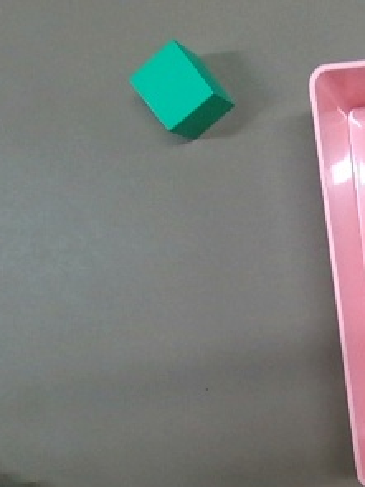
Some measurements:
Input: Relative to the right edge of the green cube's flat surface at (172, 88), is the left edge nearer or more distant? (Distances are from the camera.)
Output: more distant
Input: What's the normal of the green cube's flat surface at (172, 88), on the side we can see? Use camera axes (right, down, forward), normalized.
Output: x=-0.38, y=0.07, z=-0.92
